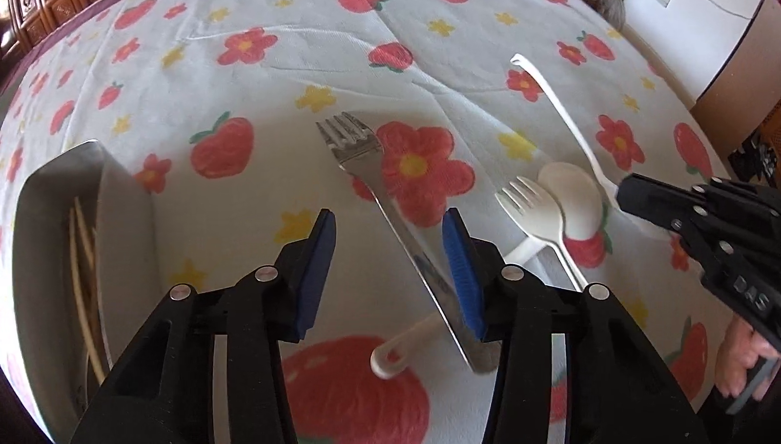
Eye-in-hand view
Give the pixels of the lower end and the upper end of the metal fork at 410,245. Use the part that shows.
489,372 and 336,111
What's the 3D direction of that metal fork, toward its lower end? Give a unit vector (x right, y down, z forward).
(0.47, 0.85, -0.23)
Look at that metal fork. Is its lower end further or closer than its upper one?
closer
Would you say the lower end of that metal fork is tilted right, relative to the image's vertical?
yes
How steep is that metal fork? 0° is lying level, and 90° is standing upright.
2°
